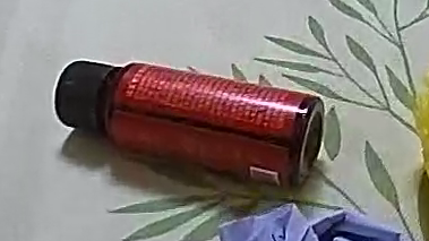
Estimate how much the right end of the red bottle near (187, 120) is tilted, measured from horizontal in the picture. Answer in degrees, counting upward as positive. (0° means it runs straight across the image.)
-13

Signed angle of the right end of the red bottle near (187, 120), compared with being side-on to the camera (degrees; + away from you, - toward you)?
-21

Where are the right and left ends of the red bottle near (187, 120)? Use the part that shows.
(318, 150) and (56, 91)

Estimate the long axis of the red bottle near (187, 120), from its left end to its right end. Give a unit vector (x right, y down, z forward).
(0.93, 0.21, -0.32)

